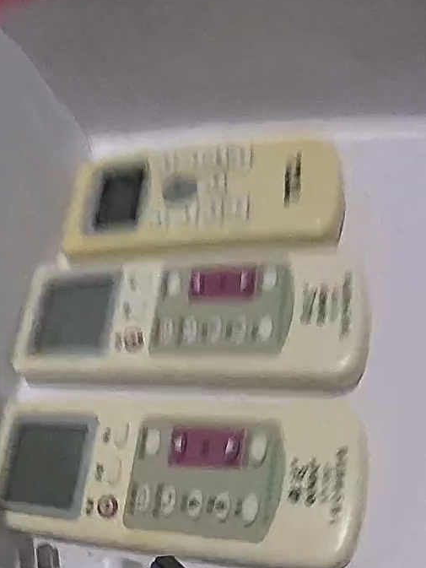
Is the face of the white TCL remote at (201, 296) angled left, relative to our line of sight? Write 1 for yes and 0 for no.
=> 1
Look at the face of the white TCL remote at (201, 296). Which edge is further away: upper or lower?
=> the upper edge
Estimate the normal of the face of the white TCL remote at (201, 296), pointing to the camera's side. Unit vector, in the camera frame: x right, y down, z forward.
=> (-0.31, -0.50, -0.81)
